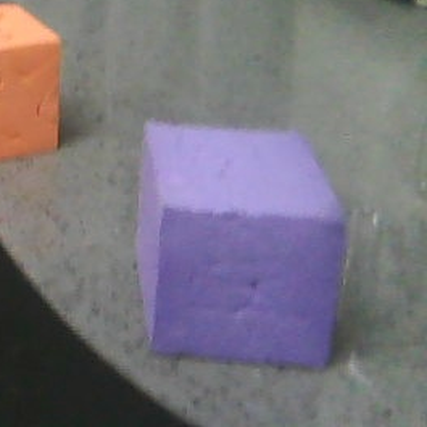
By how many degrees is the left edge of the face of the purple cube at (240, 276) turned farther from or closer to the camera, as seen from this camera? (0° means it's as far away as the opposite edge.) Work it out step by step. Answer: Normal (right, down, forward): [0.14, 0.51, -0.85]
Result: 11 deg closer
